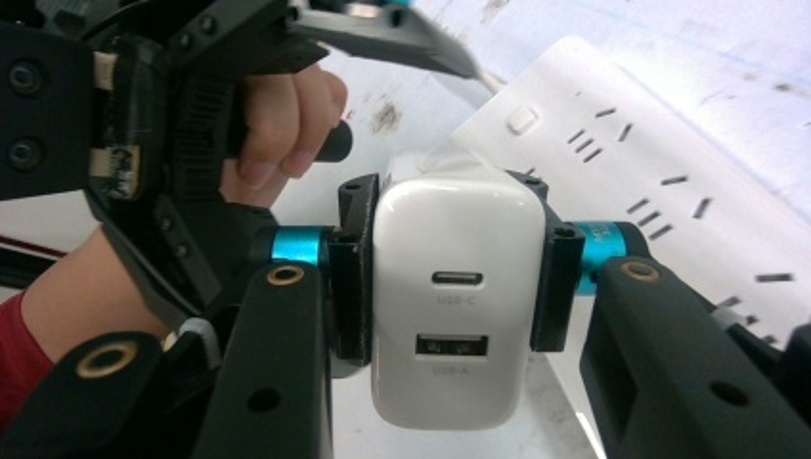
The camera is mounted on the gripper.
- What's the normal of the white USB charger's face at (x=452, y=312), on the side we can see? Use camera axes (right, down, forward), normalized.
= x=-0.01, y=0.24, z=-0.97
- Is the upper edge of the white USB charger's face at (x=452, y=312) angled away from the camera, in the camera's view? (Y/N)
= N
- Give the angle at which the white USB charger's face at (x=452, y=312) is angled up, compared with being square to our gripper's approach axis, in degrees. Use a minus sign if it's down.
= 4
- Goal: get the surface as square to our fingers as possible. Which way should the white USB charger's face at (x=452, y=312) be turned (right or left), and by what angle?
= Turn it 1 degree right.
